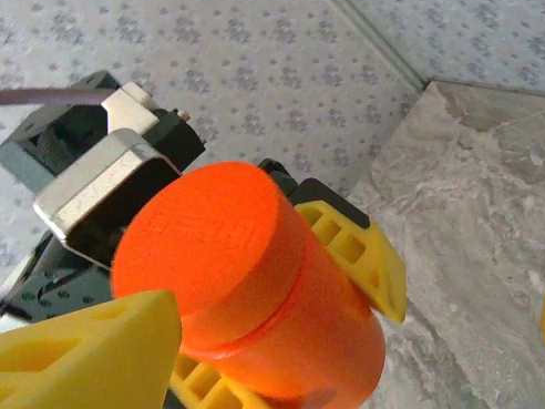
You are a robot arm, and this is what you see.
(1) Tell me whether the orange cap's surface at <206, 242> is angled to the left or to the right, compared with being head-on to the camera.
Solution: left
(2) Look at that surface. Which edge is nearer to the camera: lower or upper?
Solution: lower
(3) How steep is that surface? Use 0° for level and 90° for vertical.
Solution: 30°
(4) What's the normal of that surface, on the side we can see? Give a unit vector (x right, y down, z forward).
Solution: x=-0.37, y=-0.50, z=-0.78
